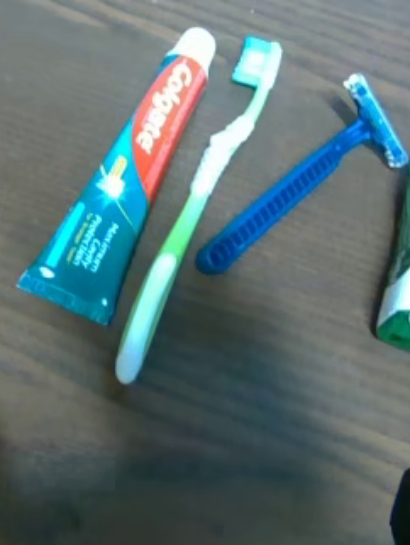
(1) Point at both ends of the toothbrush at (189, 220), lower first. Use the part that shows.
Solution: (109, 376) and (279, 44)
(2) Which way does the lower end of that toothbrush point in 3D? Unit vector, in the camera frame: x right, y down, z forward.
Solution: (-0.35, 0.75, -0.56)
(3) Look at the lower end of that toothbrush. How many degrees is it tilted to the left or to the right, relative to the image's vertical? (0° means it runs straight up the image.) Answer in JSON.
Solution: {"direction": "left", "degrees": 27}
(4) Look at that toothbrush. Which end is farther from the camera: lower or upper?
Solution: The upper end.
